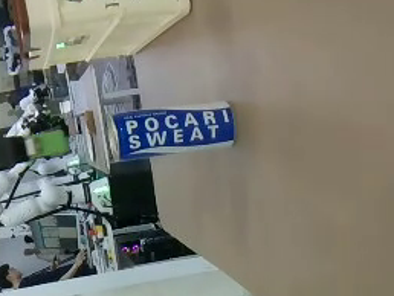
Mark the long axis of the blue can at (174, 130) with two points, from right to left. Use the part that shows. (234, 123) and (115, 140)
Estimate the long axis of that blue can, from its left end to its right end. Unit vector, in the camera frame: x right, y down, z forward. [0.94, -0.15, 0.31]
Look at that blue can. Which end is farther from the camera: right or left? Right
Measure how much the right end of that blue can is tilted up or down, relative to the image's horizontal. Up by 8 degrees
